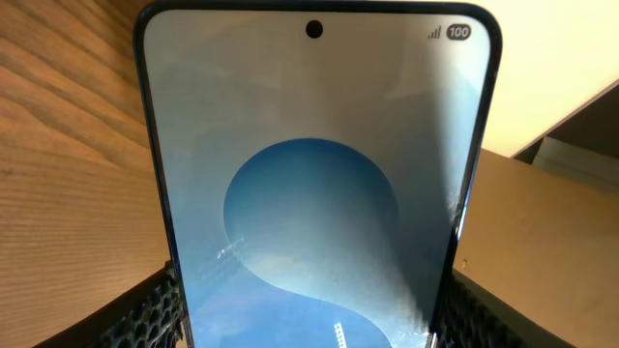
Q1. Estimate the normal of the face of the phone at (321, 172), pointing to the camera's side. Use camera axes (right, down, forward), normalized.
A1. (-0.06, 0.37, -0.93)

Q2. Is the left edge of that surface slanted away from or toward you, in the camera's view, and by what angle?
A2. Away from me by 1 deg

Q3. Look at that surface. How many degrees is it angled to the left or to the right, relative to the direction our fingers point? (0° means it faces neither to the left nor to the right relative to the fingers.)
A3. To the left by 3 deg

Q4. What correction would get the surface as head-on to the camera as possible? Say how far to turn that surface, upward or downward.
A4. Turn it upward by 21 deg

